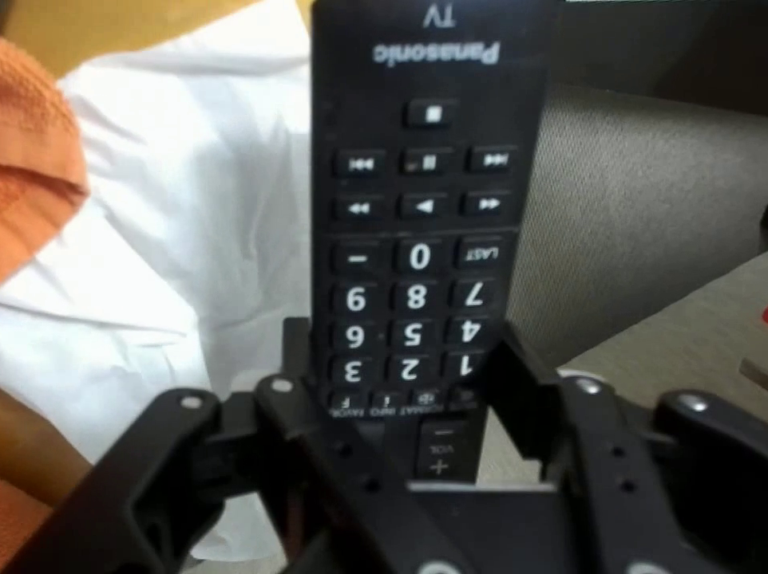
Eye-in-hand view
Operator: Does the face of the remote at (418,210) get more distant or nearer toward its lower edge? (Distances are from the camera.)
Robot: more distant
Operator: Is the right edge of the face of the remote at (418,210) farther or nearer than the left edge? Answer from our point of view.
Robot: farther
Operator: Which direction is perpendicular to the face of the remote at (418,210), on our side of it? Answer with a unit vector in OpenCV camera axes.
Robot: (0.19, 0.44, -0.88)
